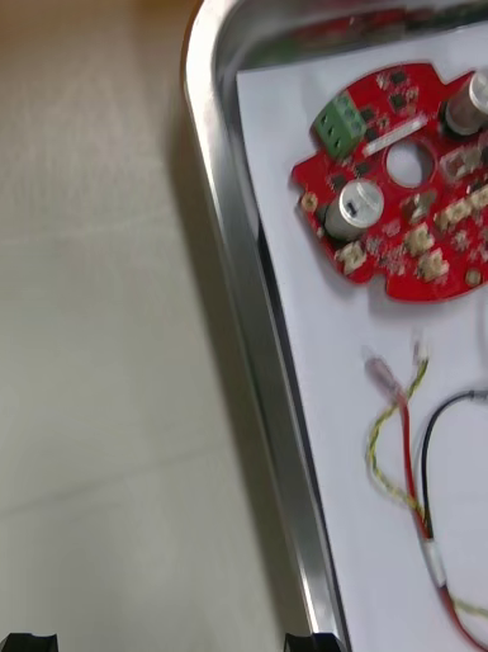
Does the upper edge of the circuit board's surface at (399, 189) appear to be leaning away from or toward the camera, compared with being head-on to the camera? Away from the camera.
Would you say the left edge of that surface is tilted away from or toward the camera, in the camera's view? Toward the camera.
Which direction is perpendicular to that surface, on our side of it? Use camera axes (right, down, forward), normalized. x=0.19, y=-0.17, z=-0.97
